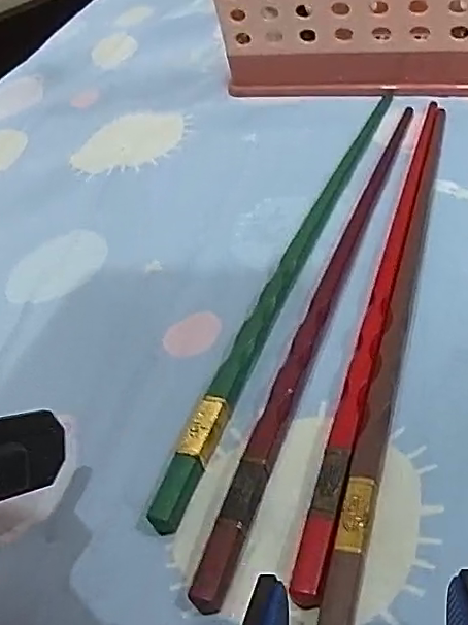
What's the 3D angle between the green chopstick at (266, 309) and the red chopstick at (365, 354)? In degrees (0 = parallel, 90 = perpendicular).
4 degrees.
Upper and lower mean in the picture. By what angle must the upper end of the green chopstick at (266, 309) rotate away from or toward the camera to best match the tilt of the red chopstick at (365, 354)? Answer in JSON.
{"turn": "away", "degrees": 2}
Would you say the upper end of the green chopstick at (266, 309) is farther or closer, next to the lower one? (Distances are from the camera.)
Farther.
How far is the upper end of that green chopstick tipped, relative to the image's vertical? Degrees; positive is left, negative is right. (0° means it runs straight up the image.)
-28
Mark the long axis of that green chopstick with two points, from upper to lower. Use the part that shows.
(390, 95) and (156, 532)
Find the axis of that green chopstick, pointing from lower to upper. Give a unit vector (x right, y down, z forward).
(0.38, -0.68, 0.63)
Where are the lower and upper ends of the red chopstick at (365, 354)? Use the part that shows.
(298, 607) and (434, 103)
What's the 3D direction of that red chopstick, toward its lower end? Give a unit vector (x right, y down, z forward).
(-0.32, 0.69, -0.65)
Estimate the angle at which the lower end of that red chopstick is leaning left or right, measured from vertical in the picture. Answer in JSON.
{"direction": "left", "degrees": 15}
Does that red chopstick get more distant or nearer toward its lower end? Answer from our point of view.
Nearer.
